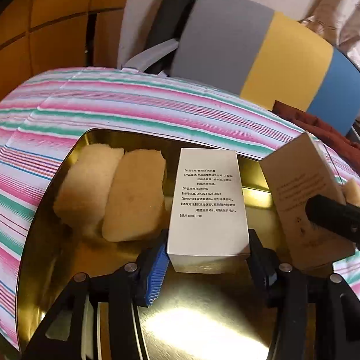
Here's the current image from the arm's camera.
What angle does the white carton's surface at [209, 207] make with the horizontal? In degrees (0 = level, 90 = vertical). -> 16 degrees.
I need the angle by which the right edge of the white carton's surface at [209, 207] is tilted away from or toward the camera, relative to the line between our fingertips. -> 0 degrees.
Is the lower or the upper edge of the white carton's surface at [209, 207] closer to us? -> Lower.
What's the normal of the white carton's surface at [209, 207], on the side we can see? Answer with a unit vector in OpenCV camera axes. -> [-0.11, -0.65, -0.75]
